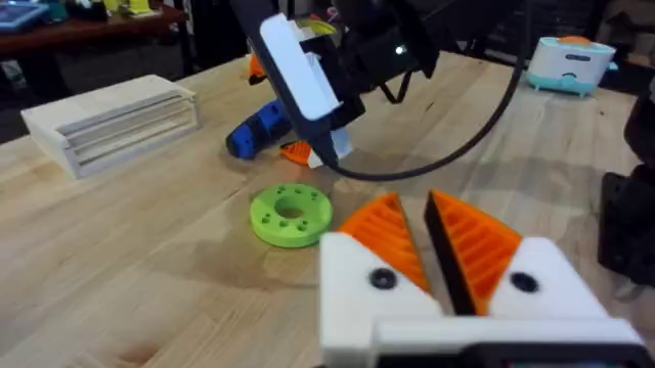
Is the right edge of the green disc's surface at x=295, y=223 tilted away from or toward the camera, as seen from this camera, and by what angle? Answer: 2° away from the camera.
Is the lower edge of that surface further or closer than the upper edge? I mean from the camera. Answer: Closer.
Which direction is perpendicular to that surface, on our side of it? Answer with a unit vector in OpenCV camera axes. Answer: x=0.08, y=-0.79, z=-0.61
